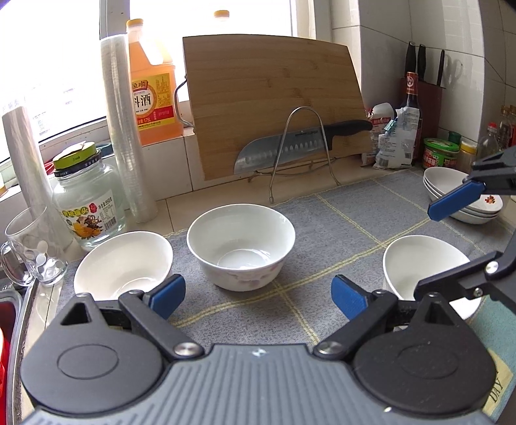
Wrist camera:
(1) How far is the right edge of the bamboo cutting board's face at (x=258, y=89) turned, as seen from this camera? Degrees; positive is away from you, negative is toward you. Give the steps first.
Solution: Normal (right, down, forward): x=0.36, y=0.10, z=-0.93
Result: 23
